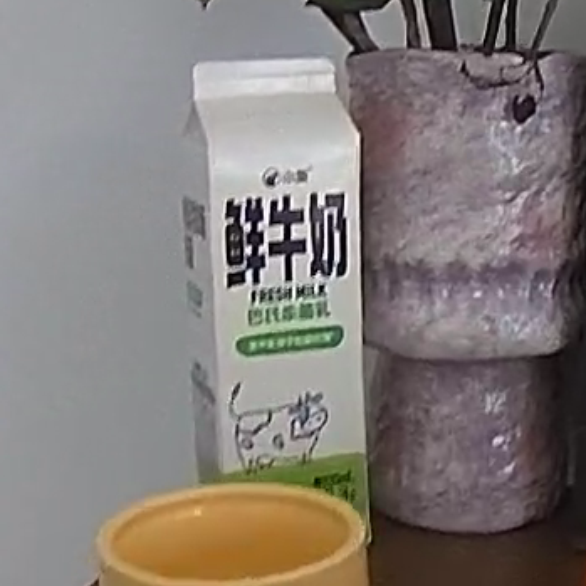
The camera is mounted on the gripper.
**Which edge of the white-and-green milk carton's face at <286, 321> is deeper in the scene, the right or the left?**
Right.

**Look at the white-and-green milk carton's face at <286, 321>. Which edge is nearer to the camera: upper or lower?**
Upper.

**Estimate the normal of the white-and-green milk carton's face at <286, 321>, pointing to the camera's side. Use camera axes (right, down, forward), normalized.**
(0.26, 0.15, -0.95)

